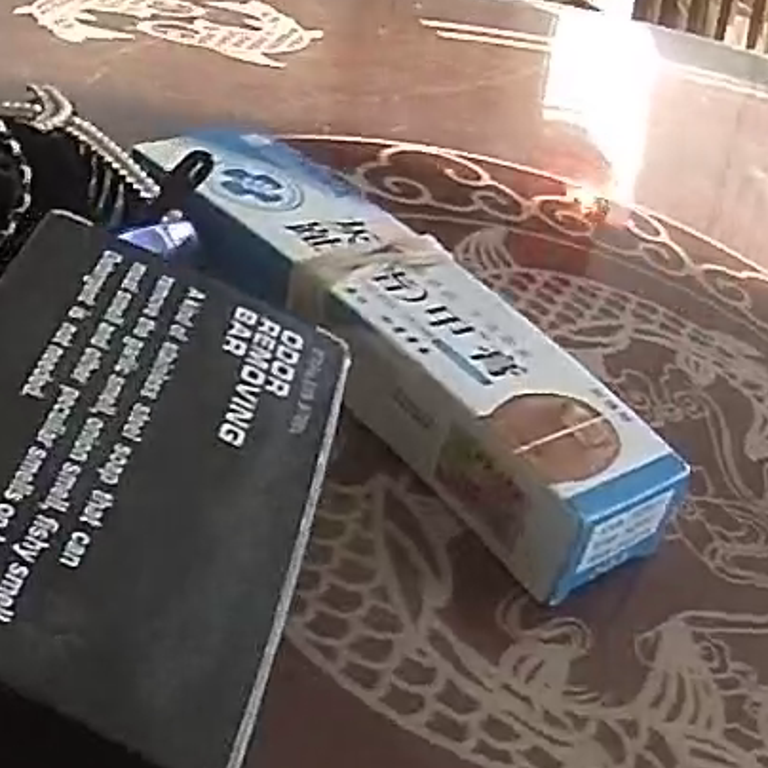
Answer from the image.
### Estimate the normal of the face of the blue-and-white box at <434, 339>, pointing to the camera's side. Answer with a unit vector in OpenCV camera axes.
x=0.26, y=-0.79, z=-0.55

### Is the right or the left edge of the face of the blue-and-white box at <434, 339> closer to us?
Left

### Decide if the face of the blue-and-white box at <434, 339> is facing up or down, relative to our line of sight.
Up

